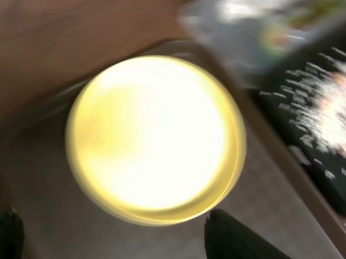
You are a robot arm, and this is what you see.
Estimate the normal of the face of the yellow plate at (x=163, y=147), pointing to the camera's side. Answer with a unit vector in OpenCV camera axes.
[0.24, -0.27, -0.93]
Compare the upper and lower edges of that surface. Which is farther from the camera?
the upper edge
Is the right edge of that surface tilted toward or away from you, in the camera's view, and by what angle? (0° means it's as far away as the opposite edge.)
12° away from me
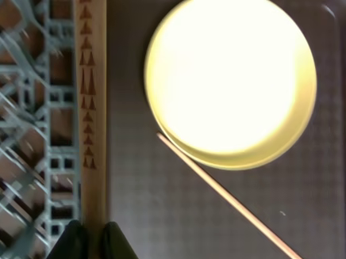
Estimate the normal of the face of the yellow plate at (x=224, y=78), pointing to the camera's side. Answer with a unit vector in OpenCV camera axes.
[0.37, -0.01, -0.93]
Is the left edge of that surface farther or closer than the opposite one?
closer
